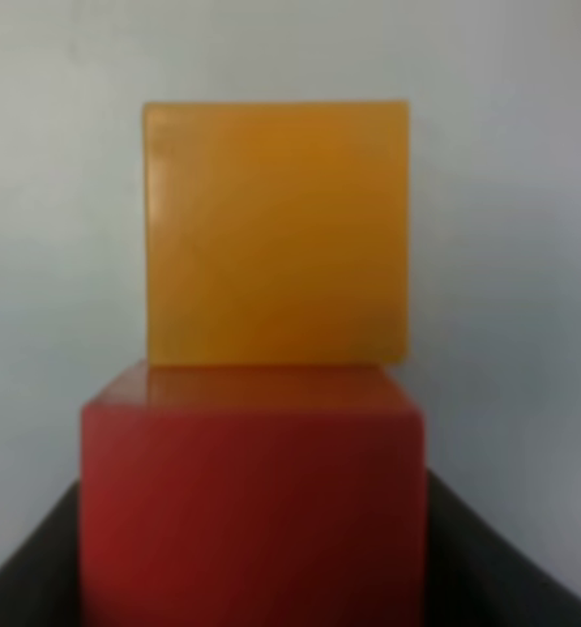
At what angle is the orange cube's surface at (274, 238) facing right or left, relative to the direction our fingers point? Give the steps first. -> Normal (right, down, forward): [0.13, 0.10, -0.99]
Fingers: [-0.11, -0.38, 0.92]
Result: 0 deg
